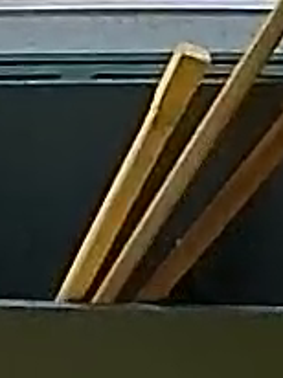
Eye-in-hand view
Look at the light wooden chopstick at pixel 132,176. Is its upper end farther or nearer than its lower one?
Nearer.

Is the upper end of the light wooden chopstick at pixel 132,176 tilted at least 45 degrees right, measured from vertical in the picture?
No.

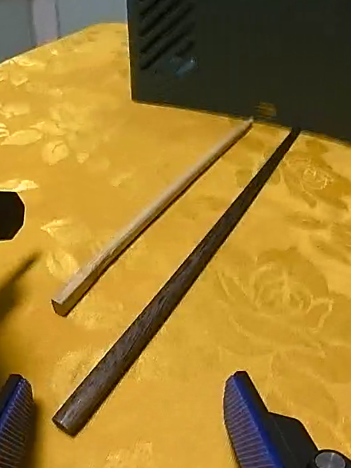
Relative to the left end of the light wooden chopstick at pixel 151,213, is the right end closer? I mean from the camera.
No.

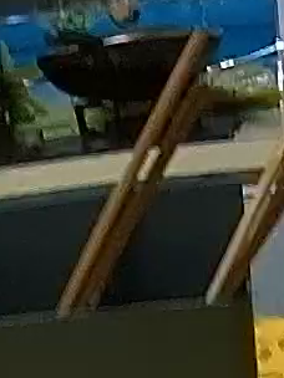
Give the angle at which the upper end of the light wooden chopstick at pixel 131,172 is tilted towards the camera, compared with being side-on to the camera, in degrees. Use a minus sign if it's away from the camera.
-3

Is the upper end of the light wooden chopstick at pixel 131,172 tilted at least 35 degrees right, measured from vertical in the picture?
No.

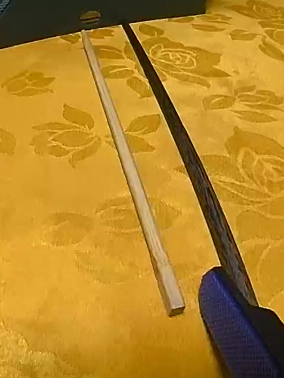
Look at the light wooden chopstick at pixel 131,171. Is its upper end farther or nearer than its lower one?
Farther.

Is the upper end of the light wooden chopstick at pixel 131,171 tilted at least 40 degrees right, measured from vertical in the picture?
No.

